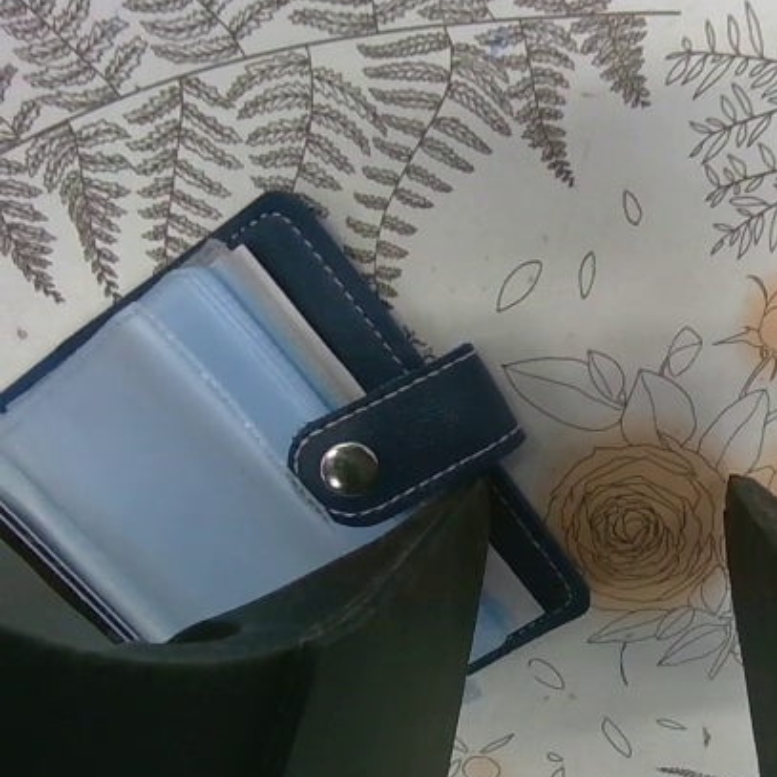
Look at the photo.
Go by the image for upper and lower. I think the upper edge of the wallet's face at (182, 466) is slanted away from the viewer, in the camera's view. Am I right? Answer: no
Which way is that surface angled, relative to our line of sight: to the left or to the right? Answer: to the left
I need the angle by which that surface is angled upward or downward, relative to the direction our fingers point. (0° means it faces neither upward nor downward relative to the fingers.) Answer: upward by 32°
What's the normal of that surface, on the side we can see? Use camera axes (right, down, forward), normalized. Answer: [-0.31, 0.28, -0.91]
